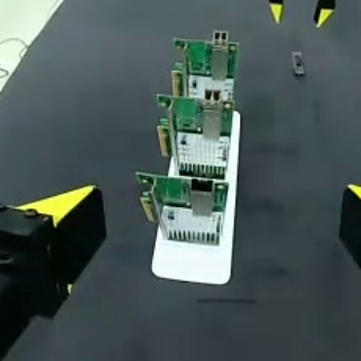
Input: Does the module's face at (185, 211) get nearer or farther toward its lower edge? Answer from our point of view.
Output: Farther
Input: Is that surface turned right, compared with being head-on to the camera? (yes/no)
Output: No
